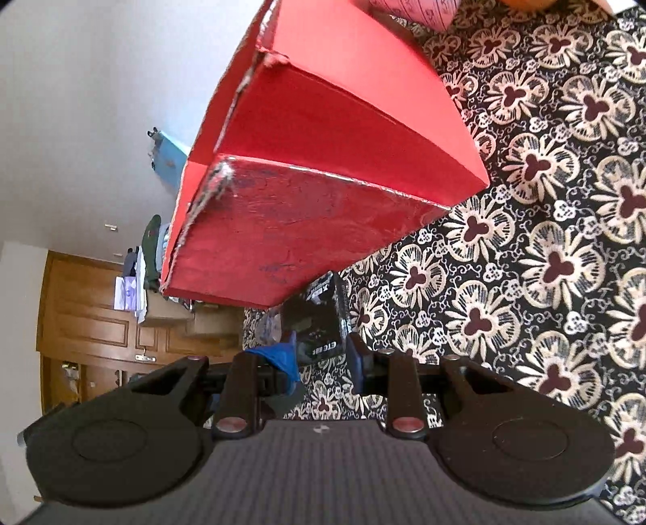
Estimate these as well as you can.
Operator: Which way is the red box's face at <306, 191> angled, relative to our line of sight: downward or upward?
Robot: Down
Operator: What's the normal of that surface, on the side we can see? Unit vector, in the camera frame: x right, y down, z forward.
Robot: [0.07, 0.92, -0.40]
